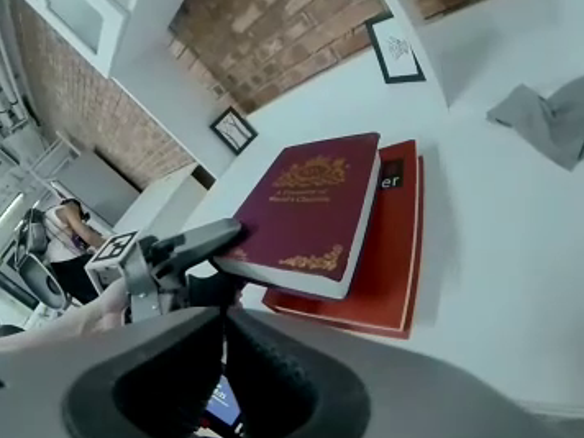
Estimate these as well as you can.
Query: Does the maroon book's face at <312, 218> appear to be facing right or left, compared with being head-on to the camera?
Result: Left
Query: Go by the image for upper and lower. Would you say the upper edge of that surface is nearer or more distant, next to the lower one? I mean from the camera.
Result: More distant
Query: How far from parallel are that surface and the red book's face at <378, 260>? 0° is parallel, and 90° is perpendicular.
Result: 15 deg
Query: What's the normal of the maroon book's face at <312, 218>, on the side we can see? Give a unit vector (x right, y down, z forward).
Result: (-0.30, -0.70, -0.64)
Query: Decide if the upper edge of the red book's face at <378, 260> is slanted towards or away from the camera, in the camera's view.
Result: Away from the camera
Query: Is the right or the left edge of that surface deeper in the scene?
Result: The left edge
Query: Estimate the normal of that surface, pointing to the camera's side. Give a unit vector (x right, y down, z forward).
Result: (-0.54, -0.58, -0.61)
